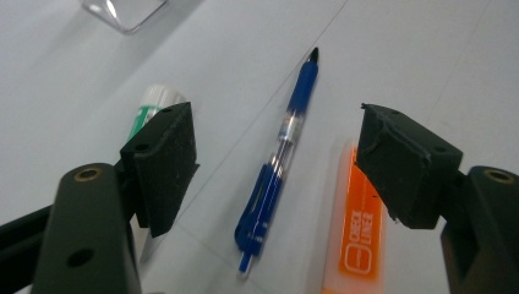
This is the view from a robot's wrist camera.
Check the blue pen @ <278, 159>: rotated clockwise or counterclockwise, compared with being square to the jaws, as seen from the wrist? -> CW.
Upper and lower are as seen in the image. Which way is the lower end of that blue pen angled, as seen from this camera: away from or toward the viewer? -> Toward.
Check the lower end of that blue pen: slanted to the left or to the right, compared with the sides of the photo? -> Left.
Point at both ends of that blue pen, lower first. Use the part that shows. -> <238, 272> and <318, 49>
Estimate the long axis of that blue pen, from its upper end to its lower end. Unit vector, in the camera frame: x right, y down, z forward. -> x=-0.35, y=0.88, z=-0.32
